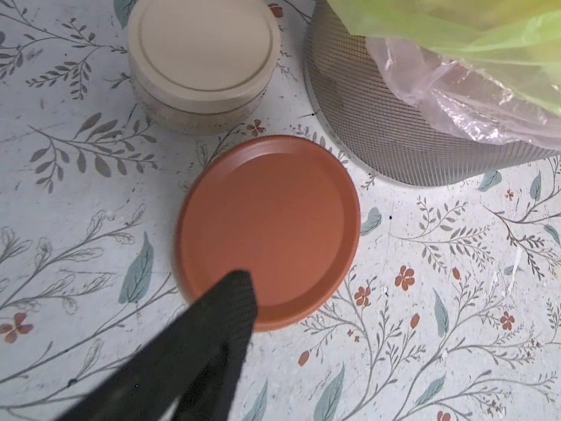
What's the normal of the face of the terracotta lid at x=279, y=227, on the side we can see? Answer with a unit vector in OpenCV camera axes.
(0.19, -0.14, -0.97)

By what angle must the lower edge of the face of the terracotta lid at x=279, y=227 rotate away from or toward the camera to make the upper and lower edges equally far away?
Turn it 6° away from the camera.

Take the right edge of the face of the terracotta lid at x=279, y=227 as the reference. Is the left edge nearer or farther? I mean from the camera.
Nearer.

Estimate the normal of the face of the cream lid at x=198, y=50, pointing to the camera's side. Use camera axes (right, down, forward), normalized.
(0.23, -0.09, -0.97)

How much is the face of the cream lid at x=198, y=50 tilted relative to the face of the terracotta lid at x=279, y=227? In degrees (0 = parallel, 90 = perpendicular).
4°.

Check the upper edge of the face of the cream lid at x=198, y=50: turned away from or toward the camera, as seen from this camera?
Away from the camera.

